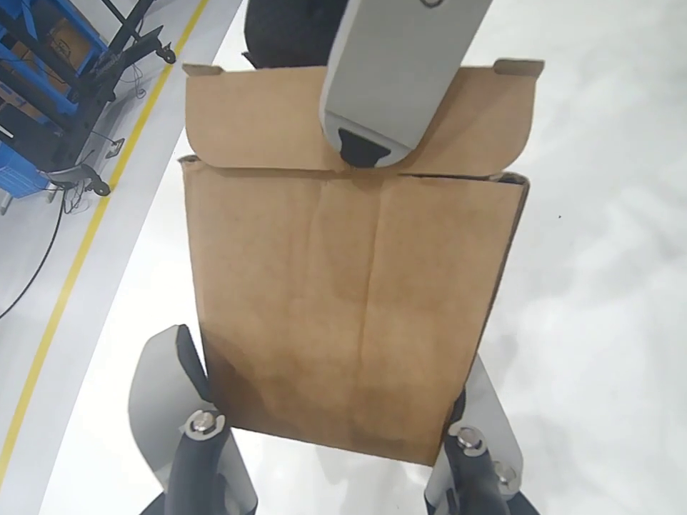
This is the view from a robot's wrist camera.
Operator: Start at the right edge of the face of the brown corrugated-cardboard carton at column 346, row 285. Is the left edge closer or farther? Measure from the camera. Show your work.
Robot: Normal (right, down, forward): [-0.18, 0.16, -0.97]
Result: farther
